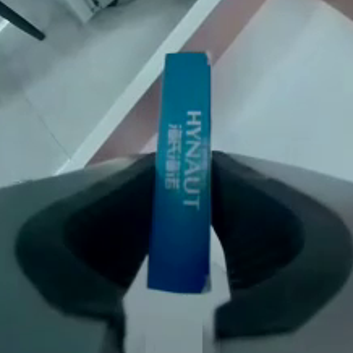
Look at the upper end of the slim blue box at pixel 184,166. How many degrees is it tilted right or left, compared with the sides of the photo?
2° right
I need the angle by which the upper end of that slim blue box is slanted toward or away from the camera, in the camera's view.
2° toward
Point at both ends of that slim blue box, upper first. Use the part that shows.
187,52 and 180,294
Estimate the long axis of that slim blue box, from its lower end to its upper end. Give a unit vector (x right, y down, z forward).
[0.04, -1.00, -0.06]
